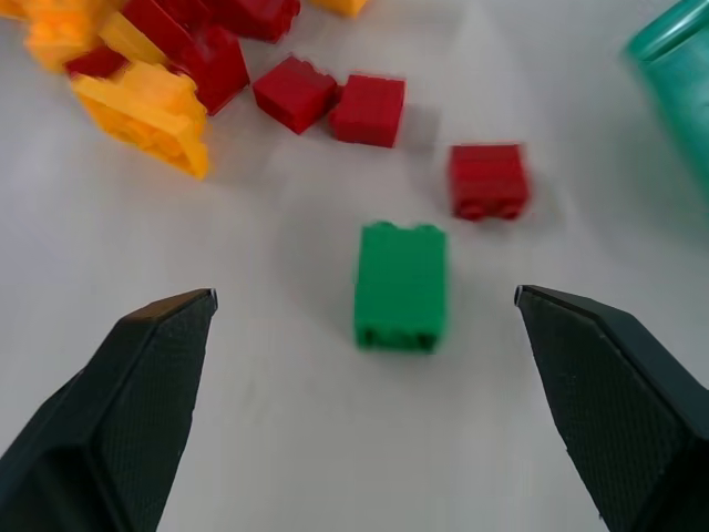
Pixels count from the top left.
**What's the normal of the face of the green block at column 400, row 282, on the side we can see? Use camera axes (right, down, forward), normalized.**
x=-0.10, y=-0.39, z=-0.92

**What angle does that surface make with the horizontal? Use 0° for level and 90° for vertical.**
4°

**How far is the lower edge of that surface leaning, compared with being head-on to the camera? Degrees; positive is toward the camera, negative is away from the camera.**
21

